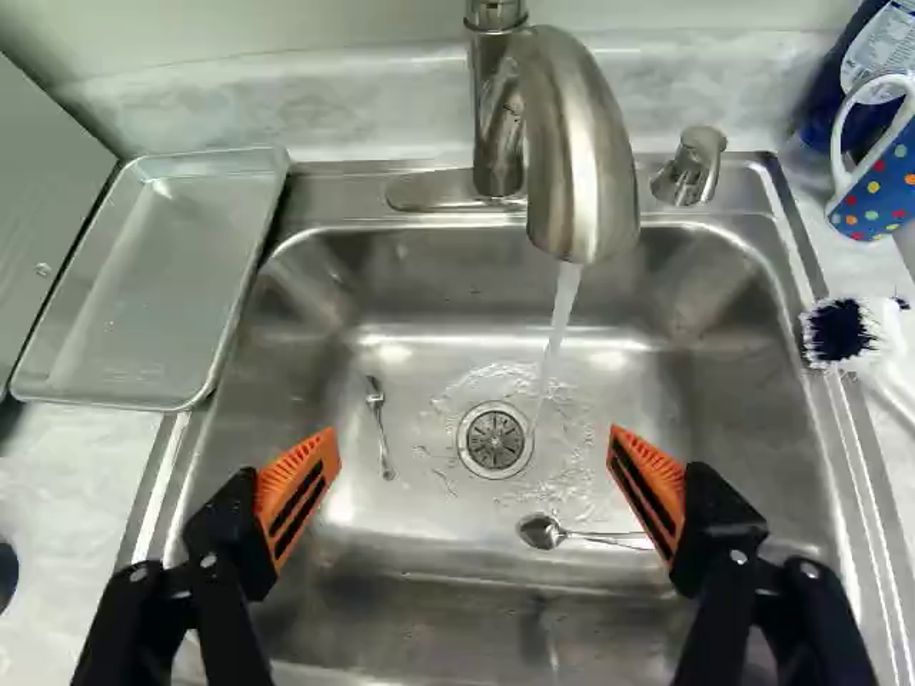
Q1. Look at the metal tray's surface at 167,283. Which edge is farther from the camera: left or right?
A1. left

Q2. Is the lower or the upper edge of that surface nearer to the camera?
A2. lower

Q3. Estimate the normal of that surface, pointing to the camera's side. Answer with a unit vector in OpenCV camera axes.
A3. (-0.13, -0.39, -0.91)

